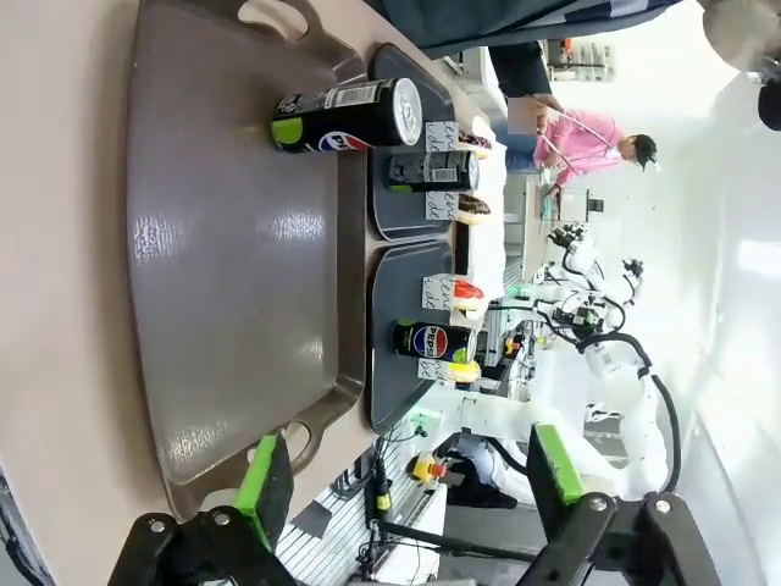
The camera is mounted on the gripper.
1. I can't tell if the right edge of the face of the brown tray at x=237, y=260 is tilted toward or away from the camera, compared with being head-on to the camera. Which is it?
Away from the camera.
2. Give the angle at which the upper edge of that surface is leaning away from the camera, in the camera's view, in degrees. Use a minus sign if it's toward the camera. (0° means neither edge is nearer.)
-3
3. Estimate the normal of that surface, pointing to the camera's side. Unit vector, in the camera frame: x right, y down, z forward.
x=0.91, y=0.08, z=-0.41
